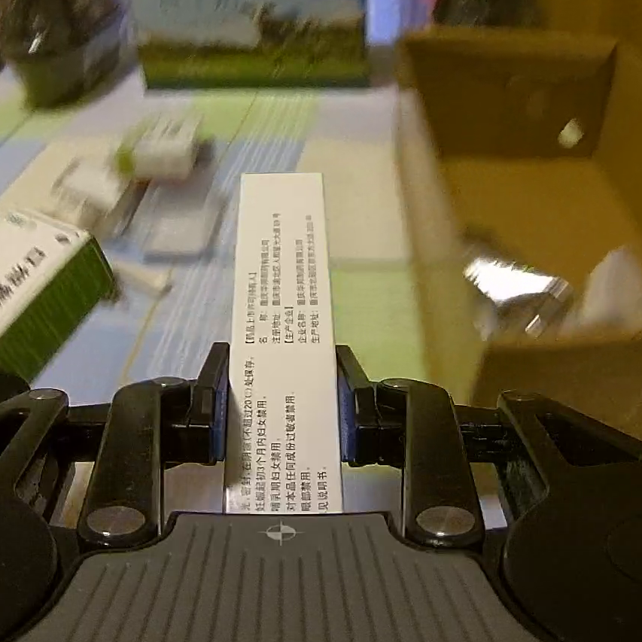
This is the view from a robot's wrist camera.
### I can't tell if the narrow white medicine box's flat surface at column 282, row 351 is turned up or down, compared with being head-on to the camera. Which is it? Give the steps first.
Normal (right, down, forward): x=0.01, y=-0.51, z=-0.86
Result: Up.

